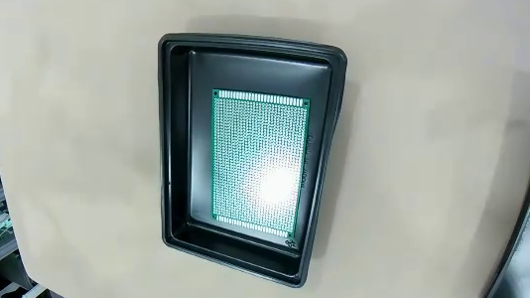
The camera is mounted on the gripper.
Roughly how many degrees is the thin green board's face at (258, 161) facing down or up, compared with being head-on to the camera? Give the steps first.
Normal (right, down, forward): [-0.31, 0.27, -0.91]
Result: Down by 19°
